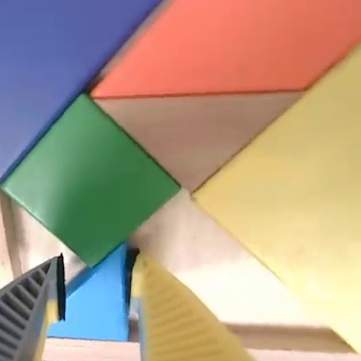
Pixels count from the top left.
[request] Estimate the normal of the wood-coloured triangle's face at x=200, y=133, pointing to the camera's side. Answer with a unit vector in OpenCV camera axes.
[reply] x=0.08, y=0.34, z=-0.94
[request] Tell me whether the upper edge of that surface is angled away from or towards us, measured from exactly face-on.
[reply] Towards
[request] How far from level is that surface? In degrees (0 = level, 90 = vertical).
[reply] 2°
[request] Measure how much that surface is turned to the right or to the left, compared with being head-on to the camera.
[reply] 7° right
